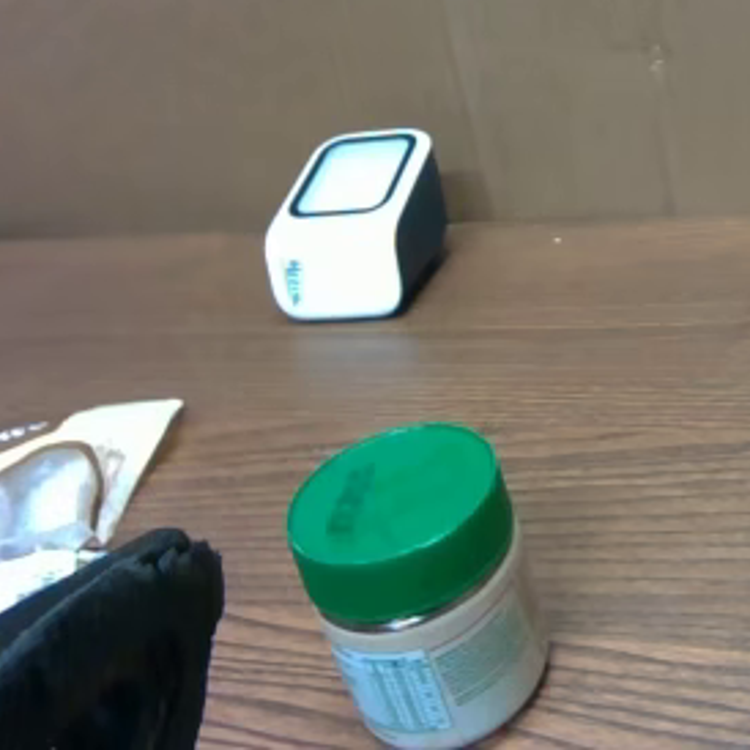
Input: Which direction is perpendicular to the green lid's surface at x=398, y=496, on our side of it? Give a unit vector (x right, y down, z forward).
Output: x=-0.28, y=-0.83, z=-0.48
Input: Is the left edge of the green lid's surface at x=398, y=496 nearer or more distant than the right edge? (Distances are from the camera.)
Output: more distant
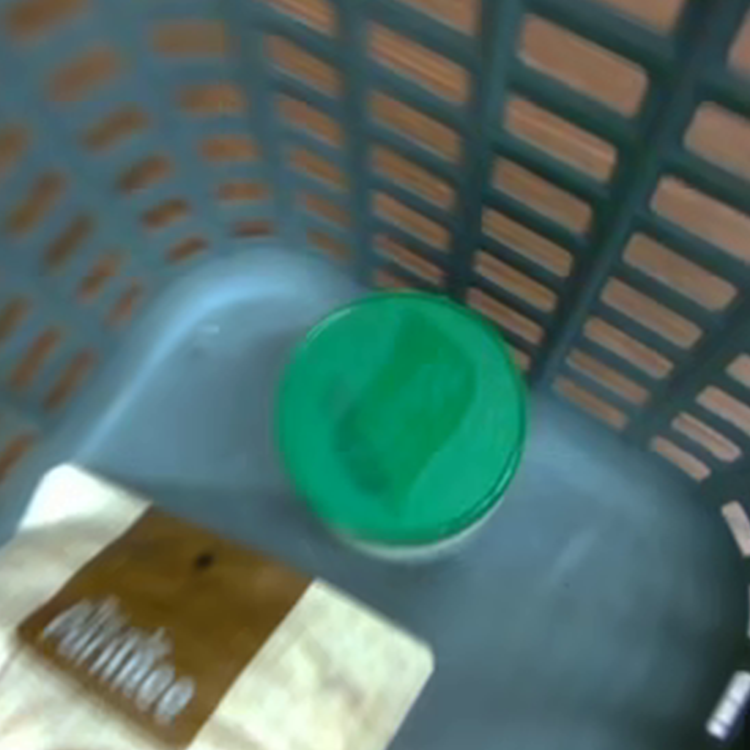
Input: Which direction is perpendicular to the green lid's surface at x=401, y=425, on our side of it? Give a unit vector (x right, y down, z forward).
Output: x=-0.10, y=-0.20, z=-0.97
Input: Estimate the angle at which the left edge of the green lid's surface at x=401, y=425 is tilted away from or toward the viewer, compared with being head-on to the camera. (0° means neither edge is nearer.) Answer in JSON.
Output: {"direction": "away", "degrees": 4}
